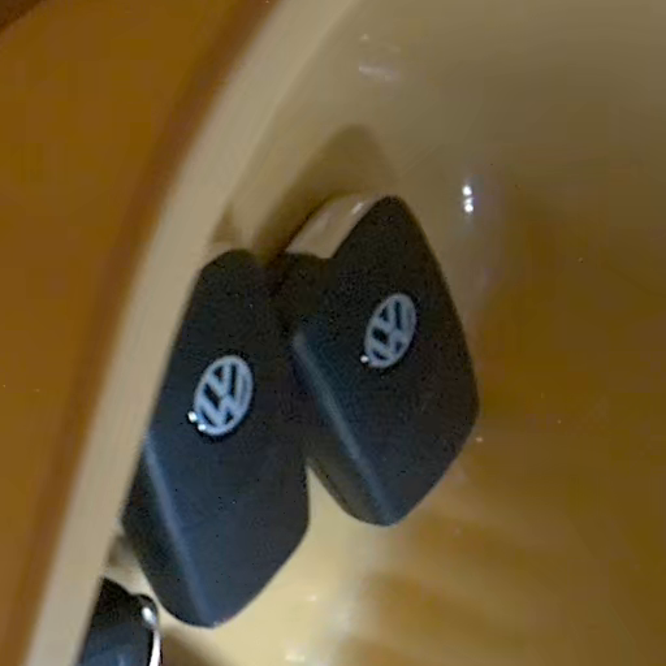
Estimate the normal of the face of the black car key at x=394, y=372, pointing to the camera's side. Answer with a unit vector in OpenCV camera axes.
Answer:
[0.78, 0.16, -0.60]
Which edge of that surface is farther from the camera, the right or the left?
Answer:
right
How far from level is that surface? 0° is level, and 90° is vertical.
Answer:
7°
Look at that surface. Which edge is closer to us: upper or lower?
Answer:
upper
